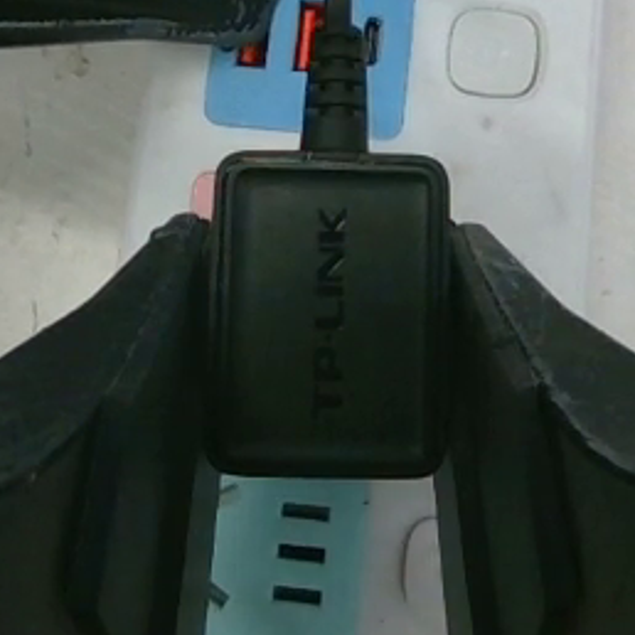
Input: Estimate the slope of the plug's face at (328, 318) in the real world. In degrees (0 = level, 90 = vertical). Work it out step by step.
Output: Normal (right, down, forward): [0.00, -0.04, -1.00]
Up: [-0.06, -0.01, -1.00]
Result: 4 degrees.
